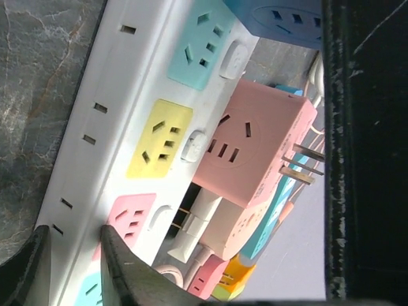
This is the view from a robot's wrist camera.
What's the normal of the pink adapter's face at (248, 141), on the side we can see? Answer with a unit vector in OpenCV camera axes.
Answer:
(-0.29, -0.12, -0.95)
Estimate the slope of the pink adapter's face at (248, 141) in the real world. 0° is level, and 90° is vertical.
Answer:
86 degrees.
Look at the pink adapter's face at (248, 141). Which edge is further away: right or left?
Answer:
Left.
